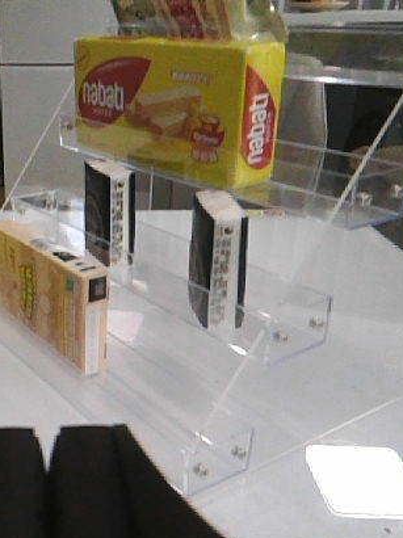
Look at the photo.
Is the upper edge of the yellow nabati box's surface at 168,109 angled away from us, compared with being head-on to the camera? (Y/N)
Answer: N
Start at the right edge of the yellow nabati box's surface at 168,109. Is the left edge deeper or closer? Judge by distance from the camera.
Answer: deeper
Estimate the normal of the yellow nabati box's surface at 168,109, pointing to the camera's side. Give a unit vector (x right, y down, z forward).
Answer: [-0.72, 0.24, -0.65]
